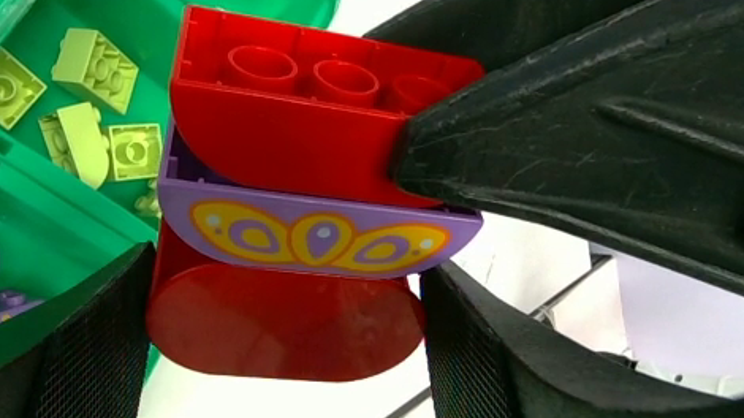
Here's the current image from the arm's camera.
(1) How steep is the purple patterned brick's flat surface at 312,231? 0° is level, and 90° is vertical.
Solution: 63 degrees
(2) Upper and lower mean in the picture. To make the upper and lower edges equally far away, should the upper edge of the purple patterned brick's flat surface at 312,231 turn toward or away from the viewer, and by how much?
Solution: Turn it away from the viewer by 55 degrees
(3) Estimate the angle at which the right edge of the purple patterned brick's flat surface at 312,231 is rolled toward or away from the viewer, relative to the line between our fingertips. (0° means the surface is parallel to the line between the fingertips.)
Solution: Away by 1 degree
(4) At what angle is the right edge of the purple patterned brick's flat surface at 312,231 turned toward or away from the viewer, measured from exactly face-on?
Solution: Away by 1 degree
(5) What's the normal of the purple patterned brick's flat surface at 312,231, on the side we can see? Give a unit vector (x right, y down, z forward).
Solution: [0.07, 0.79, -0.60]
